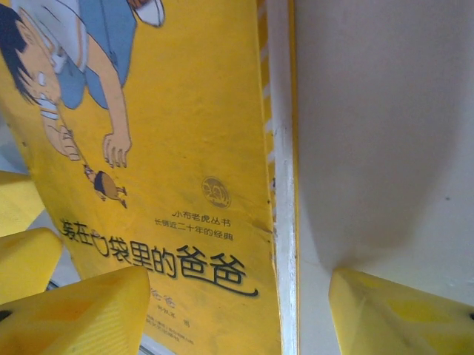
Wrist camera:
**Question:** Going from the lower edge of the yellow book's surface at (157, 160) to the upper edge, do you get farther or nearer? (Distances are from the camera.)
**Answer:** Nearer.

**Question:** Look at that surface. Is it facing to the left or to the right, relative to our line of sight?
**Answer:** Left.

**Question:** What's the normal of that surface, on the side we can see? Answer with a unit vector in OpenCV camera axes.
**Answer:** [-0.48, 0.44, -0.76]

